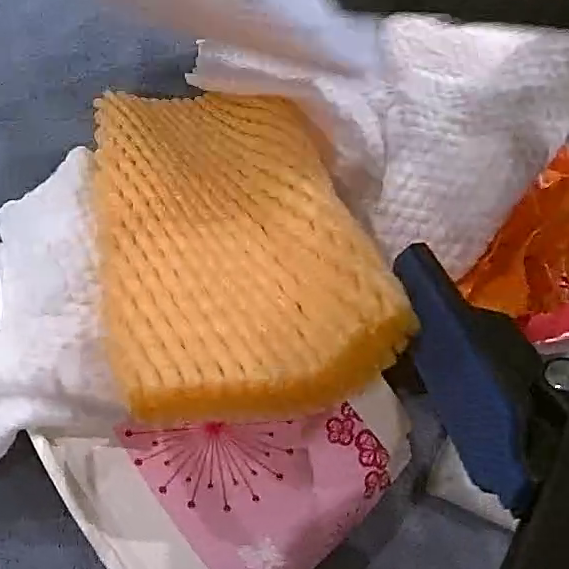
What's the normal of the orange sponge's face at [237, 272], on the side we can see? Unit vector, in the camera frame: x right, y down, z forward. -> x=-0.08, y=-0.67, z=-0.74
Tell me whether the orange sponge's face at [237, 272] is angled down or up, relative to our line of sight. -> up
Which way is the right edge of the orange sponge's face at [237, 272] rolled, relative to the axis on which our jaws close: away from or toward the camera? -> toward
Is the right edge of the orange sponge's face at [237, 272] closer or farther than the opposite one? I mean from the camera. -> closer
